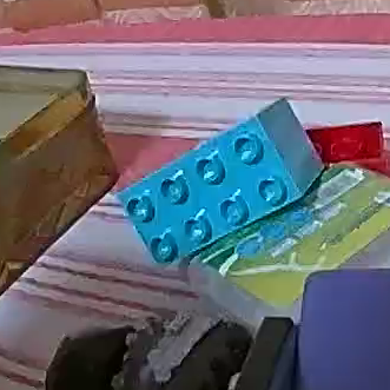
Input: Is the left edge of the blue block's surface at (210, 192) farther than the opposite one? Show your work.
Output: Normal (right, down, forward): x=-0.38, y=0.26, z=-0.89
Result: yes
